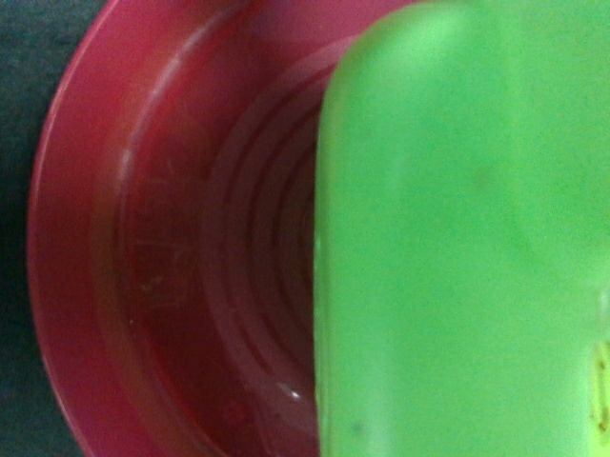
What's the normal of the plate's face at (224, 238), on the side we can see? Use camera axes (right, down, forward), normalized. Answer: (0.05, 0.01, -1.00)
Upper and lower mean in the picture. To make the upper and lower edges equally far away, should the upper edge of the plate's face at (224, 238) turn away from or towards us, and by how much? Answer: turn it away from us by 2 degrees
